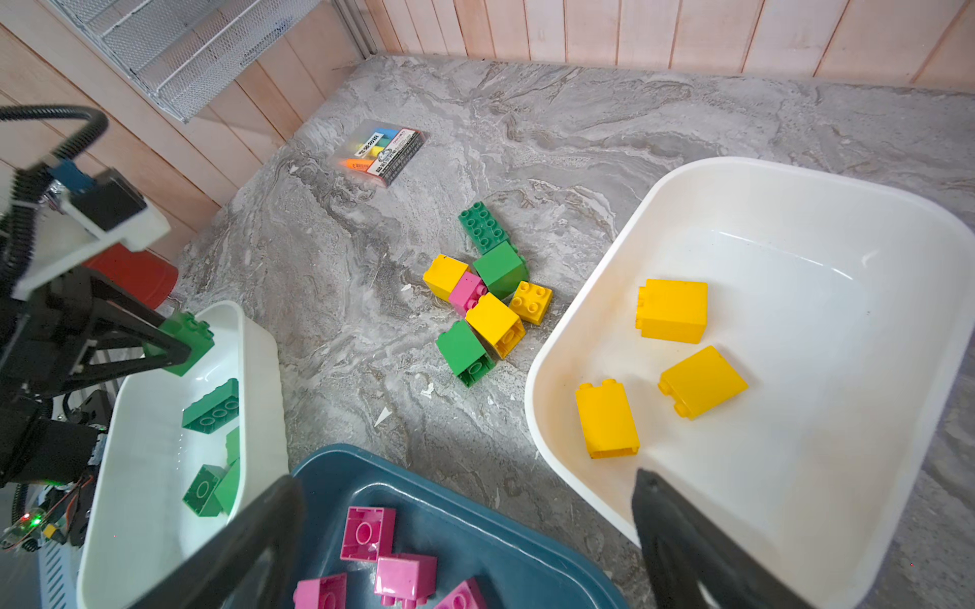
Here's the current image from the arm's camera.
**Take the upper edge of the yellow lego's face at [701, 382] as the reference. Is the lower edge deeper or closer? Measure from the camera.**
closer

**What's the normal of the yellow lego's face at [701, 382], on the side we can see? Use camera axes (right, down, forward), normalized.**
x=-0.30, y=-0.47, z=-0.83

